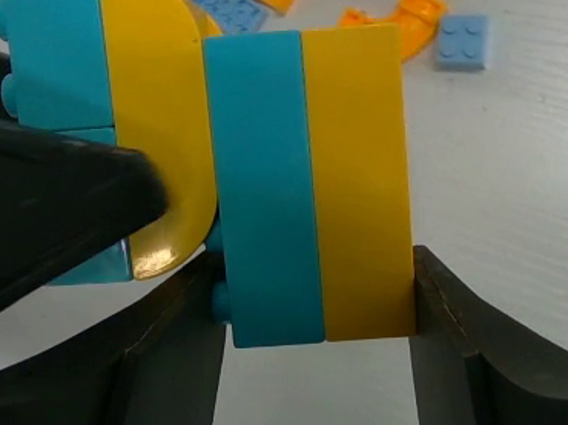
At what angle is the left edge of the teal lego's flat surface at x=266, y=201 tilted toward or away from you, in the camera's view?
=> away from me by 7°
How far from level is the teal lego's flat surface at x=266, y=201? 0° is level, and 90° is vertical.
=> 20°
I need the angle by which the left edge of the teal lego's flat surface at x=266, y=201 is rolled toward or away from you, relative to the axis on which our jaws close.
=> 0°
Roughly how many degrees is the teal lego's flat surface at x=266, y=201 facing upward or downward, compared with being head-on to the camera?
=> downward by 10°
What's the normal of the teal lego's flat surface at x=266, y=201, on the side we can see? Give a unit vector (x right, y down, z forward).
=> [-0.09, 0.18, -0.98]
